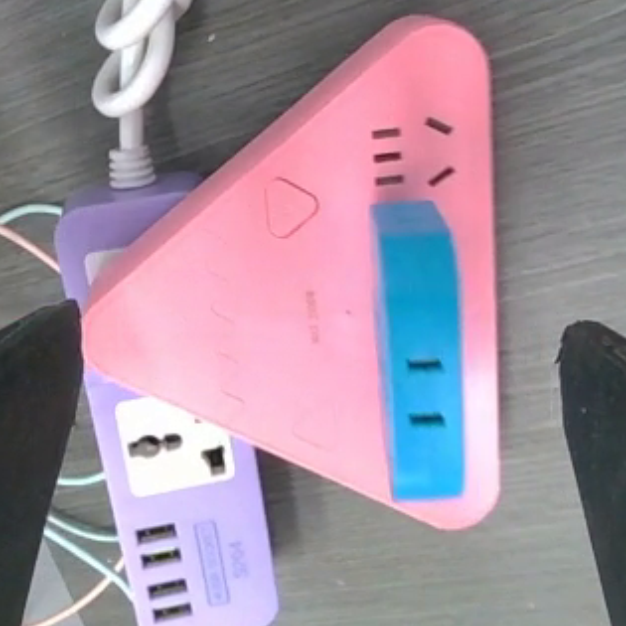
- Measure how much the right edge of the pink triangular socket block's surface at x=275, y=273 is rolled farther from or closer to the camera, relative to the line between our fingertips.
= 7 degrees farther
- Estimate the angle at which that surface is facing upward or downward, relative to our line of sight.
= 18 degrees down
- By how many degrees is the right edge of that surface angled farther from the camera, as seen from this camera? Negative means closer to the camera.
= 3
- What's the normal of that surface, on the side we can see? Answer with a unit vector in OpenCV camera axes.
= [0.09, 0.35, -0.93]
